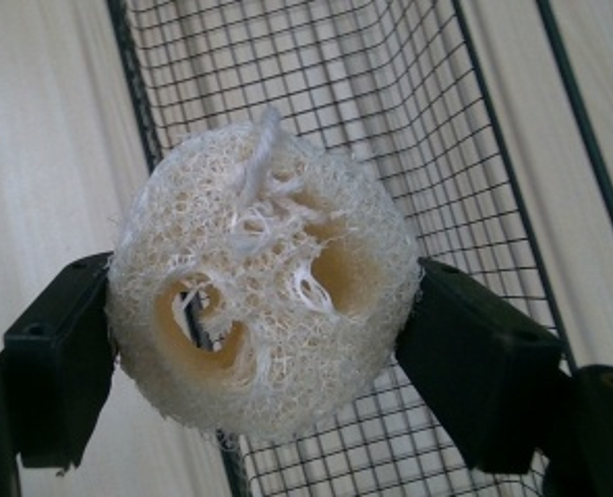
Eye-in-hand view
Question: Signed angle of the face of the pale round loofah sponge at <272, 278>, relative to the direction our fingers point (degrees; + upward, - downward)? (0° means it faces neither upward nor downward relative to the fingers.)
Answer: 12

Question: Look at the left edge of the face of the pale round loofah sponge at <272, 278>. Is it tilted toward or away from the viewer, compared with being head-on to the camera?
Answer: Toward the viewer

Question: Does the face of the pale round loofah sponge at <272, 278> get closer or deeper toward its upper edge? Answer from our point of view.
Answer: Closer

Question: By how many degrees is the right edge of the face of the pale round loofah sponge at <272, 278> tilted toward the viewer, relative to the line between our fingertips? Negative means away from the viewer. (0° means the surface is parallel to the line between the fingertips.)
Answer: -2

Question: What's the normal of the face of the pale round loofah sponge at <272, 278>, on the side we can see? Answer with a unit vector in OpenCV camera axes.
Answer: [0.24, 0.11, -0.97]

